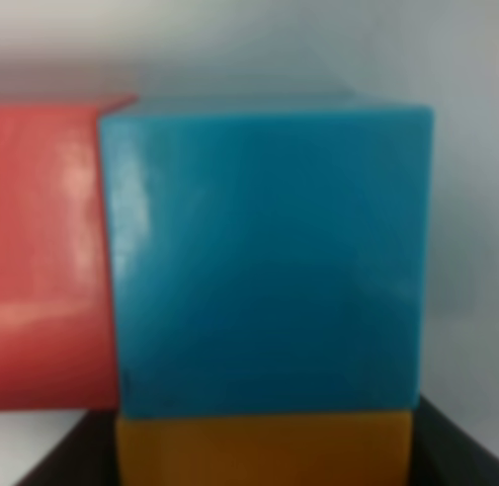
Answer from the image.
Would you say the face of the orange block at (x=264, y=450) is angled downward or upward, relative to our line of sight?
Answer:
Down
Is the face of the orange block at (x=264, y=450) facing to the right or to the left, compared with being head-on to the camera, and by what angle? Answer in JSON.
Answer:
{"direction": "right", "degrees": 4}
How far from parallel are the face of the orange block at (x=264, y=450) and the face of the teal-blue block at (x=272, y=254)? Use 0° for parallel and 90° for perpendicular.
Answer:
1°
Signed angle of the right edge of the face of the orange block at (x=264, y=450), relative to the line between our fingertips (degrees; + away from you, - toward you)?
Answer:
0
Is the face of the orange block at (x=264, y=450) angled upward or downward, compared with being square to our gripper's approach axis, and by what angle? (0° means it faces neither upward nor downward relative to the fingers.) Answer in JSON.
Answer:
{"direction": "up", "degrees": 6}
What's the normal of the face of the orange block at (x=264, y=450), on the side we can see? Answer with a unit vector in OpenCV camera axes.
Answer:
(0.04, 0.28, -0.96)
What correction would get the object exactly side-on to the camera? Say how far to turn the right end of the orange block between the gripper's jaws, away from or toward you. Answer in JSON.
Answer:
{"turn": "toward", "degrees": 3}
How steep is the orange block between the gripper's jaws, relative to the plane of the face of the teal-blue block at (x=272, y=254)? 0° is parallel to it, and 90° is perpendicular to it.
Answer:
0°
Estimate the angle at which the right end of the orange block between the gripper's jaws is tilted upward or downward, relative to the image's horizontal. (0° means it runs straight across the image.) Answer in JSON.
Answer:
{"direction": "up", "degrees": 2}
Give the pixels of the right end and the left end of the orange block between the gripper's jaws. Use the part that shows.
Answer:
(x=414, y=443) and (x=116, y=452)
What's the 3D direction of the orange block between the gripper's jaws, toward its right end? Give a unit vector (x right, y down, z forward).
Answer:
(1.00, -0.03, 0.04)
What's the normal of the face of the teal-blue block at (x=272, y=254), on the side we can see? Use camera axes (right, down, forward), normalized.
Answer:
(0.04, 0.27, -0.96)
